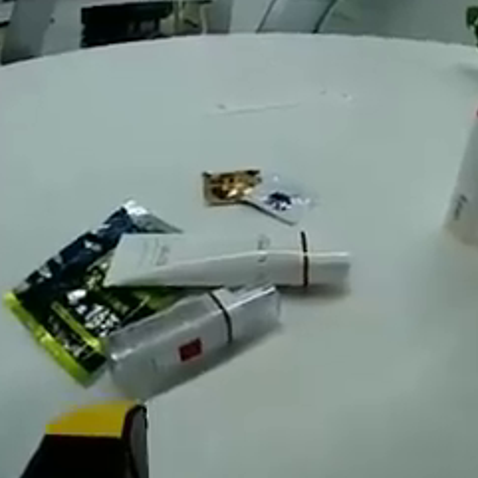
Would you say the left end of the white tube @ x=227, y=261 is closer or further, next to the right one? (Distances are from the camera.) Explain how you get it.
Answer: Ends: left x=105, y=259; right x=350, y=260
Axis, right to left (right, down, forward): [-0.99, 0.00, 0.13]
Result: further
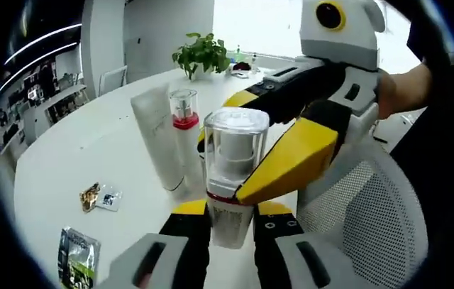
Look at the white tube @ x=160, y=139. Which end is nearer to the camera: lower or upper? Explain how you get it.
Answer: Ends: upper x=148, y=88; lower x=177, y=189
Axis, lower to upper (right, down, forward): [-0.01, -0.81, -0.59]
Result: the upper end
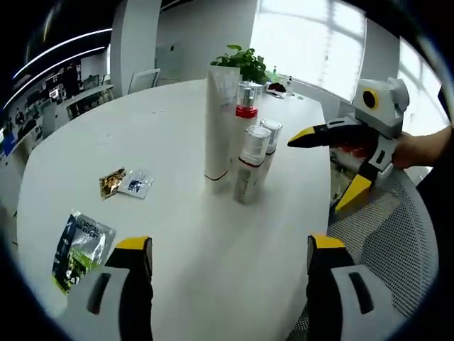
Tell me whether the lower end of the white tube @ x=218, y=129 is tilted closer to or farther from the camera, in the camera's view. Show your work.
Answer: Ends: lower x=215, y=193; upper x=223, y=66
Axis, upper to lower (right, down, forward): [-0.08, 0.74, 0.66]
Result: farther from the camera
